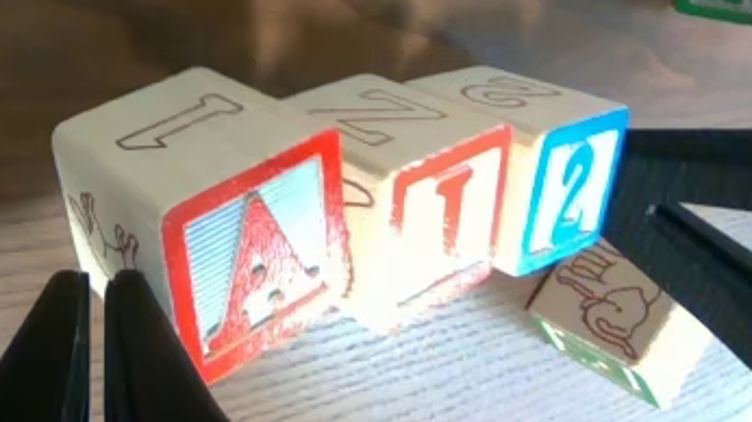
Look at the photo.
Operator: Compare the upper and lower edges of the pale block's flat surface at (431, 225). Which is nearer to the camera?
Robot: The upper edge
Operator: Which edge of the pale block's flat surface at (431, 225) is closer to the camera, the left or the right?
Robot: The left edge
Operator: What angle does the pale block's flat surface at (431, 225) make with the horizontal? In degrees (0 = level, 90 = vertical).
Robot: 1 degree
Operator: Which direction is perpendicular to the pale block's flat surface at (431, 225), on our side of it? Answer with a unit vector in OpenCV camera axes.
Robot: (0.73, 0.40, -0.55)
